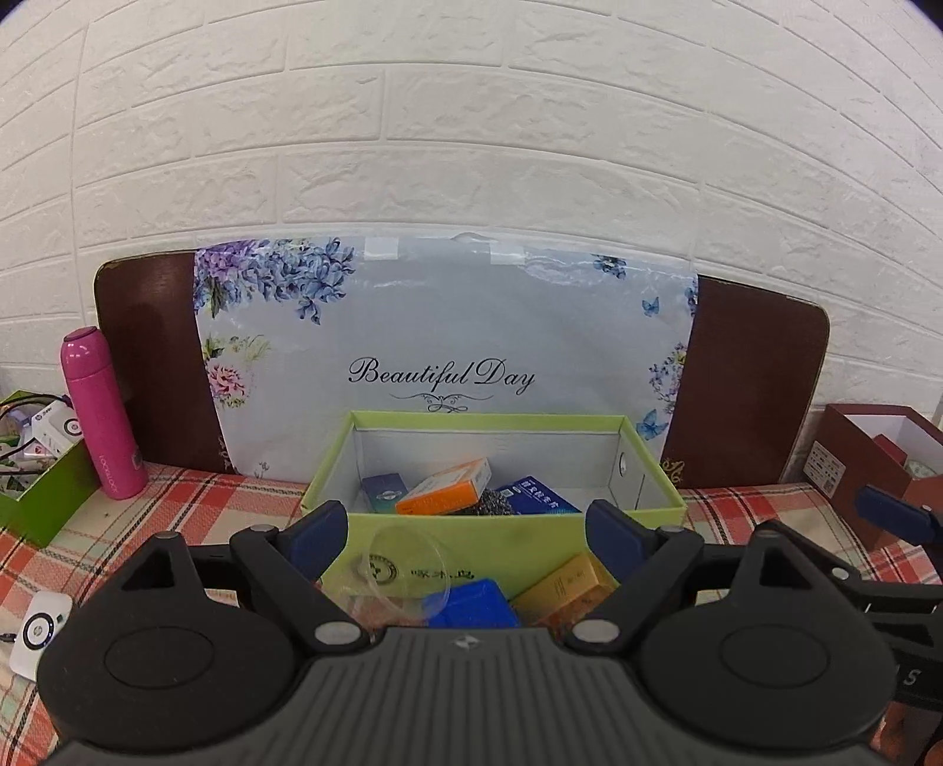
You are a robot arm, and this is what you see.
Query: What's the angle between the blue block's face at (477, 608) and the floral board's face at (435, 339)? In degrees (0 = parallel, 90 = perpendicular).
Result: 86 degrees
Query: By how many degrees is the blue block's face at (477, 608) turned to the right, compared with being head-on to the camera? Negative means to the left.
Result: 4
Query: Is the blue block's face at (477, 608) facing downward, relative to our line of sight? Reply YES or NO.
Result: NO
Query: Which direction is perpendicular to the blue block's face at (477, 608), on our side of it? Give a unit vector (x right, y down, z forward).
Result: x=0.04, y=-0.88, z=-0.47
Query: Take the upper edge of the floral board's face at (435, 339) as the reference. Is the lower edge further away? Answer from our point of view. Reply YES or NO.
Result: YES
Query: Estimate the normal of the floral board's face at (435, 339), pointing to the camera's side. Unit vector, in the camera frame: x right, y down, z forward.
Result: x=0.03, y=0.41, z=-0.91
